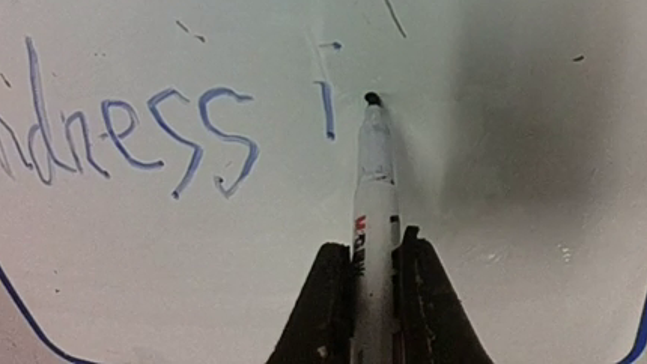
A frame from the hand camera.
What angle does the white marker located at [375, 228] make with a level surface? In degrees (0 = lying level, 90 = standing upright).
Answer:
35°
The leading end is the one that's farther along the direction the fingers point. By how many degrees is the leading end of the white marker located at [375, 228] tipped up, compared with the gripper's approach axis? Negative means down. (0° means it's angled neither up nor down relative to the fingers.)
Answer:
-13
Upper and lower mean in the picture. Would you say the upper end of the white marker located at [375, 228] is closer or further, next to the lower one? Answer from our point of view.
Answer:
Further
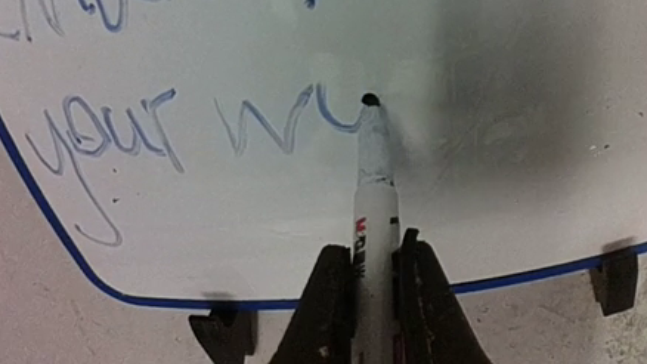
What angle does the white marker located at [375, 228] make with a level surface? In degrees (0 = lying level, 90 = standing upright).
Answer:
35°
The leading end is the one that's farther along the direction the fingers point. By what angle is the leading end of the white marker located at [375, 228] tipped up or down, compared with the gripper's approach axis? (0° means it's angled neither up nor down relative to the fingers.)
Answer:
7° down
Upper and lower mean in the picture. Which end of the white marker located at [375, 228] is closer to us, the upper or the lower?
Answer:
Lower
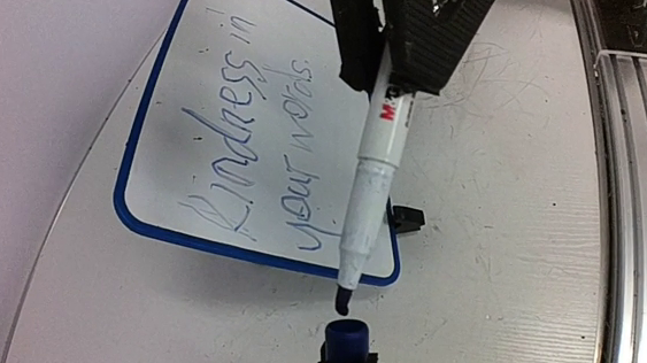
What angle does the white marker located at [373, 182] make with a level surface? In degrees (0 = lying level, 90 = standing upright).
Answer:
26°
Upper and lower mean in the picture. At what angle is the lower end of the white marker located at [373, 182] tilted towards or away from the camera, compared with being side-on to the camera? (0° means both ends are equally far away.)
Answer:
1° away
